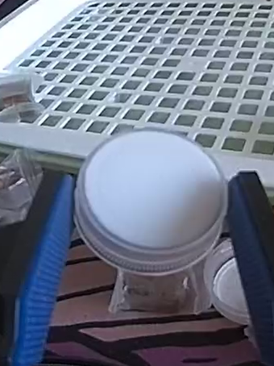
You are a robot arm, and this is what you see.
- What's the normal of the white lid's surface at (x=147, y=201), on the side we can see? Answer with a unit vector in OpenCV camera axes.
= [-0.04, -0.39, -0.92]
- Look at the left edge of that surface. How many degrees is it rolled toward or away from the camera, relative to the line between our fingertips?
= 1° away from the camera
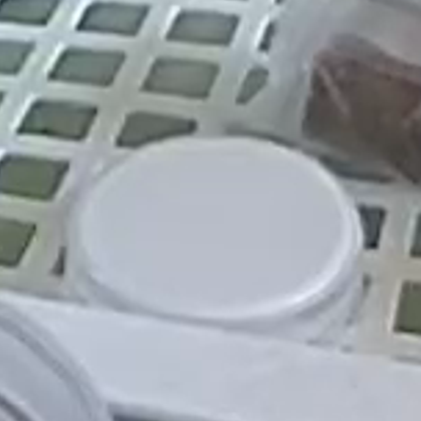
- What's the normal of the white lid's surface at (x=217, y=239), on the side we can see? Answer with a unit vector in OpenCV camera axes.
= [0.00, -0.78, -0.63]
